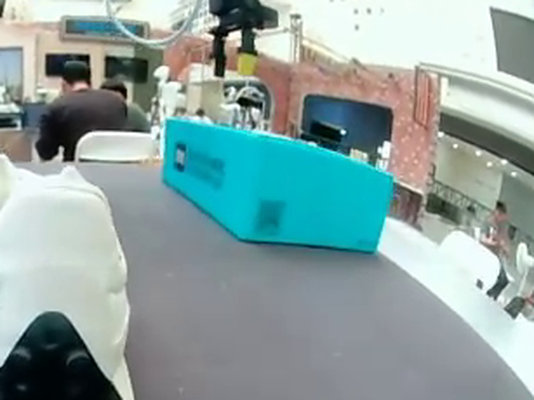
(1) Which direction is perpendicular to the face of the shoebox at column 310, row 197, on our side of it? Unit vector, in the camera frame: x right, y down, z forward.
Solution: x=0.53, y=0.26, z=-0.81
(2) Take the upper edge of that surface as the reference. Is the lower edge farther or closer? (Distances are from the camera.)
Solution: Farther
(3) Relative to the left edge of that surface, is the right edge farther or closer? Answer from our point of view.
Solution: Farther
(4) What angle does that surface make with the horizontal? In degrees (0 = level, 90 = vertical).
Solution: 89 degrees
